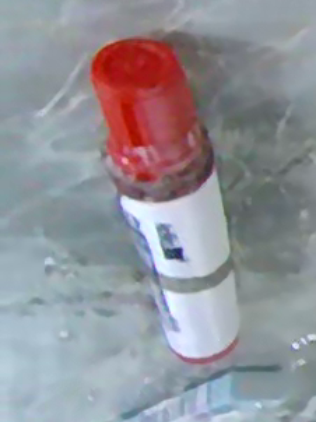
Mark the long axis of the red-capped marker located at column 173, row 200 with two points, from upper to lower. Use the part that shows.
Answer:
column 128, row 39 and column 219, row 358
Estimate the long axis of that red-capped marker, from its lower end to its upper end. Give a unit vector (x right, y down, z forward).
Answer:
x=-0.13, y=-0.46, z=-0.88
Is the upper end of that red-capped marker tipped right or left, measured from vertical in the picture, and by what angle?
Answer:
16 deg left
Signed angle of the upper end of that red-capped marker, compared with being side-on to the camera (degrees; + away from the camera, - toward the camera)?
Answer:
-64
